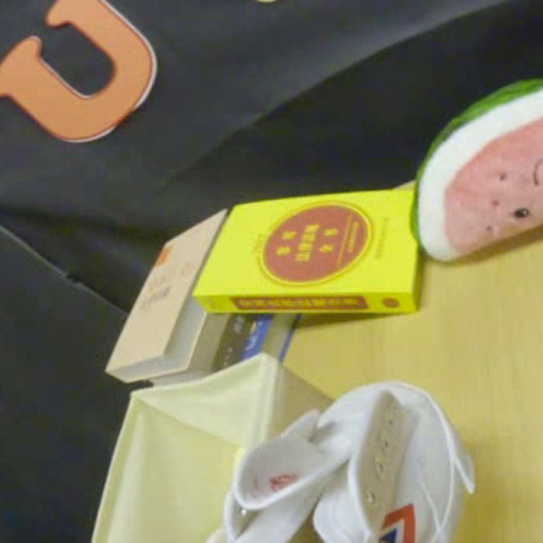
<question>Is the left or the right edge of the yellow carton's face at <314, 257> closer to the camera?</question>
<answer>The right edge</answer>
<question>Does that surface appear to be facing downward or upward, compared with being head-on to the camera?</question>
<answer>Upward</answer>
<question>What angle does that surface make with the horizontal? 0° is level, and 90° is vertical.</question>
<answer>21 deg</answer>
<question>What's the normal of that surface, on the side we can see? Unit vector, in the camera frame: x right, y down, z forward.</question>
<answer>(-0.38, -0.60, -0.71)</answer>
